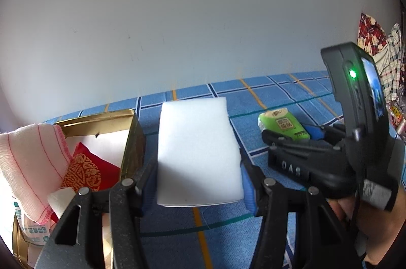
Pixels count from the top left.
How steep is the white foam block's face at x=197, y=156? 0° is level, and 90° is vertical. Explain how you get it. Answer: Normal (right, down, forward): x=0.00, y=-0.41, z=-0.91
Up: x=-0.05, y=-0.67, z=-0.74
Result: 18 deg.
